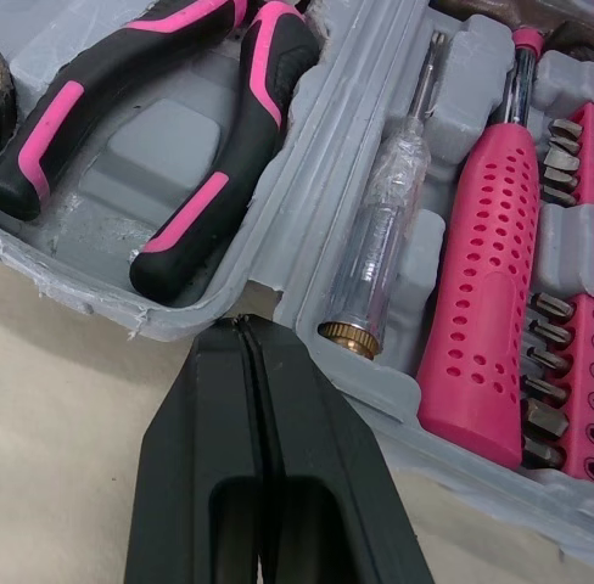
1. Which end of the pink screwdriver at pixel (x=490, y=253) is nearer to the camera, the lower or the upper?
lower
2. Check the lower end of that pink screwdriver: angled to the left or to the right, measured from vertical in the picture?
left
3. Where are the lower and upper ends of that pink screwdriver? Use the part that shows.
(x=459, y=454) and (x=523, y=29)
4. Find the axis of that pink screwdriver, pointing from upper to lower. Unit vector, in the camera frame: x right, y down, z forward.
[-0.29, 0.83, -0.48]
